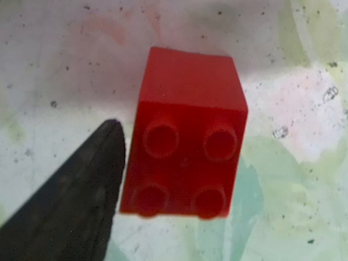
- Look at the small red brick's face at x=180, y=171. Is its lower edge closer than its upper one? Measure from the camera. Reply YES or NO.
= NO
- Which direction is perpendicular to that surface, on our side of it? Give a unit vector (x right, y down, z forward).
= x=0.00, y=0.47, z=-0.88
